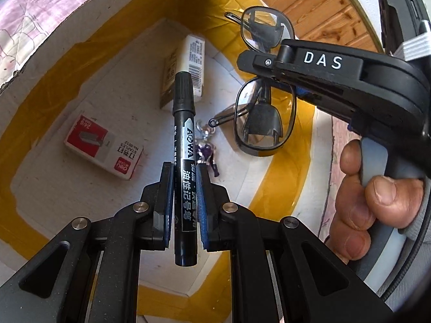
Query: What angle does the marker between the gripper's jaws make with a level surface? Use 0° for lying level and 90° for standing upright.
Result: 5 deg.
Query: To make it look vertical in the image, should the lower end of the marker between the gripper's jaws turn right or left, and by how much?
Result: Turn it left by 1 deg.
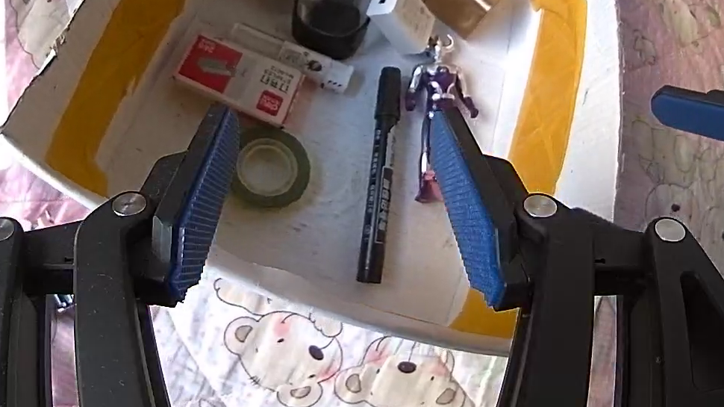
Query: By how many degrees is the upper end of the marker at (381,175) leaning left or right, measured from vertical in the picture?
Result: Right by 6 deg.
